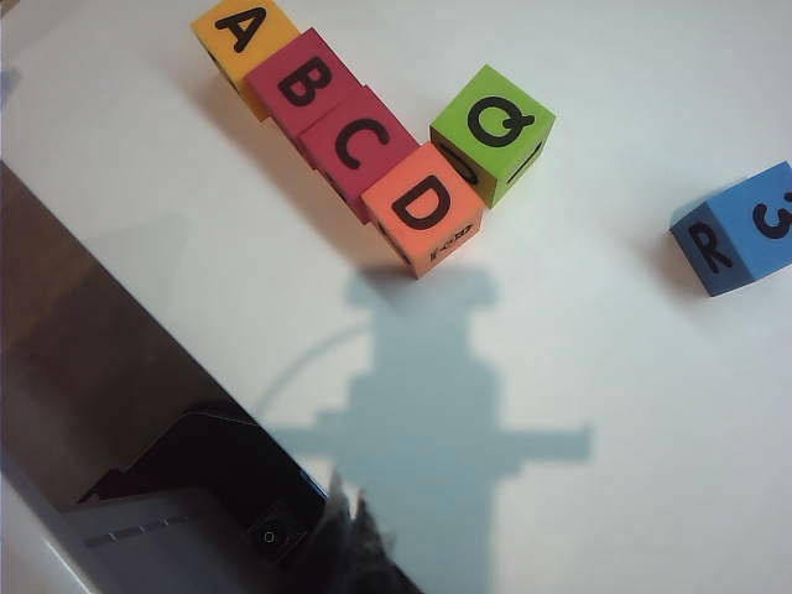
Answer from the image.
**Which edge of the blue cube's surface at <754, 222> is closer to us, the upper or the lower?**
The lower edge

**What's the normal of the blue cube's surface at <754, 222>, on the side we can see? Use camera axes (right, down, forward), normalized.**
(-0.06, -0.18, -0.98)

